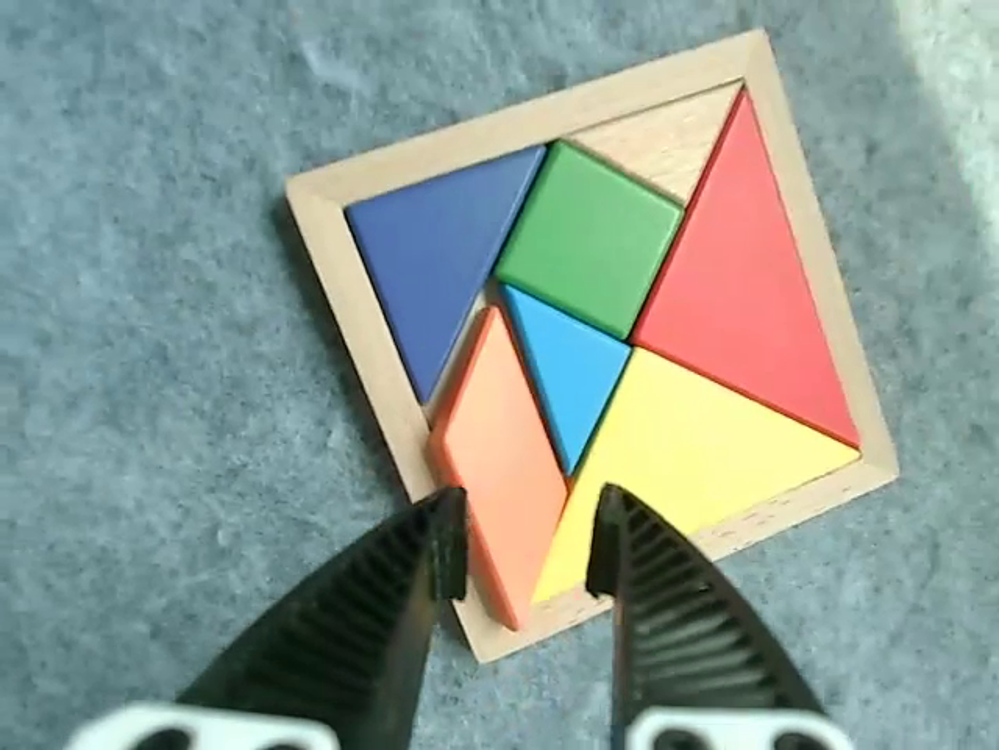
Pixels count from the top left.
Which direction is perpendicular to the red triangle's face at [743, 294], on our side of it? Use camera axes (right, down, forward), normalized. (0.19, 0.03, -0.98)
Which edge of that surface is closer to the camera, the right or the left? The left edge.
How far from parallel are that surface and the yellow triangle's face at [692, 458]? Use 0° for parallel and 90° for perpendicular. 1°.
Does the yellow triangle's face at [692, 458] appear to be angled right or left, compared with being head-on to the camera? Right.
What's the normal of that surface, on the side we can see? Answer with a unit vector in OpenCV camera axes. (0.18, 0.05, -0.98)
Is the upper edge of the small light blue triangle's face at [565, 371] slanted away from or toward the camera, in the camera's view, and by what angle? Toward the camera by 2°.
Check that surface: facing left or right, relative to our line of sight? Right.
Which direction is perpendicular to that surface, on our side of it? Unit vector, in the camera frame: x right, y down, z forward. (0.17, 0.04, -0.98)
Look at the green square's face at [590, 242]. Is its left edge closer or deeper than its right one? Closer.
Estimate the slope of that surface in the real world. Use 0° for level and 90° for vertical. 1°.
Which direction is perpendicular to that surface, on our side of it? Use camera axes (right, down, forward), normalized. (0.18, 0.03, -0.98)
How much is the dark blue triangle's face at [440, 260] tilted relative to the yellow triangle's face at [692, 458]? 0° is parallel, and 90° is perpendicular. 1°.
